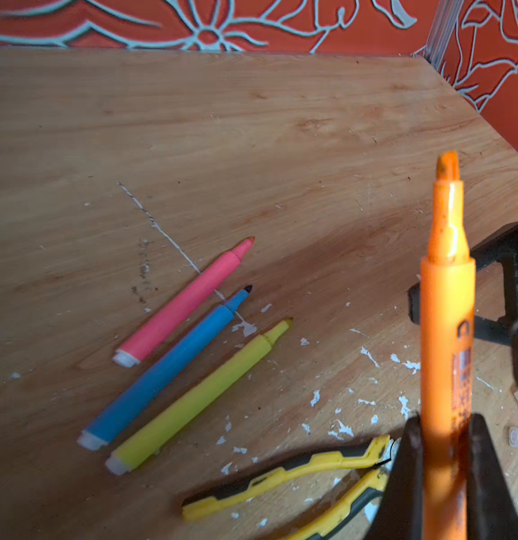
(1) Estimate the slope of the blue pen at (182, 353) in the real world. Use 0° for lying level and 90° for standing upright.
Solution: 0°
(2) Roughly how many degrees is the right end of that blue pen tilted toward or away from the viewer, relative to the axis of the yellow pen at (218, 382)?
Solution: away by 5°
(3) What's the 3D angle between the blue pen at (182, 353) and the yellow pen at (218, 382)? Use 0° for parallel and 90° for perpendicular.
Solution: 11°
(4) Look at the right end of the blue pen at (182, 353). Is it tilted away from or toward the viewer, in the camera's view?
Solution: away
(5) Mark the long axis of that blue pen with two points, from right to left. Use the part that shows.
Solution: (252, 286) and (85, 447)
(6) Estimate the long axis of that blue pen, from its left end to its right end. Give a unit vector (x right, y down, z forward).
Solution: [0.65, -0.66, 0.38]
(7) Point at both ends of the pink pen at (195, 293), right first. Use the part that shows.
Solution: (254, 237) and (120, 364)
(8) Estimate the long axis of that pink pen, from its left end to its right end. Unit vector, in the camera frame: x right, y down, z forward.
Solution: [0.59, -0.69, 0.41]
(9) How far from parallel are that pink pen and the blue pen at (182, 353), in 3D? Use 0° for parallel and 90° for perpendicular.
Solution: 4°
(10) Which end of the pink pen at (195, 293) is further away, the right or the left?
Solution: right
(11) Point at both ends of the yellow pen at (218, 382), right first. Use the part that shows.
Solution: (292, 319) and (111, 471)
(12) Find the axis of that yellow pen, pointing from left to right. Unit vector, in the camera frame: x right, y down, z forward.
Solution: [0.78, -0.55, 0.30]
